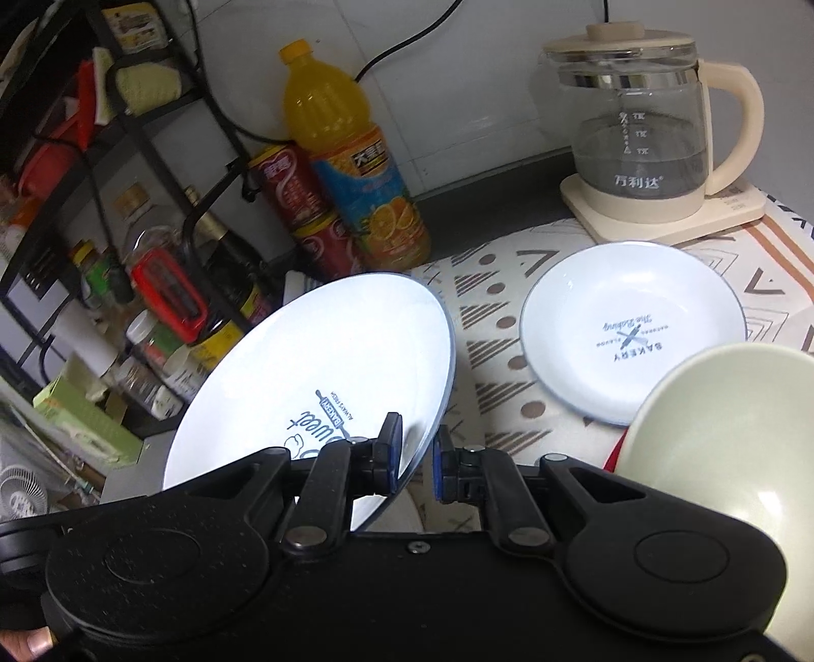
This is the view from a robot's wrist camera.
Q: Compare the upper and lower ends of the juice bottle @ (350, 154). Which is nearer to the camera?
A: The upper end.
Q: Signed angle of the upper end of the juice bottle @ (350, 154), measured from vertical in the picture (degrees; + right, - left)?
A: -27
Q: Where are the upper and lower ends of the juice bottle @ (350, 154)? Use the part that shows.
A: (292, 42) and (407, 270)
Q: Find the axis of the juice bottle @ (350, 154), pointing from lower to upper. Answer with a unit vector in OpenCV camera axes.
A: x=-0.39, y=-0.72, z=-0.58
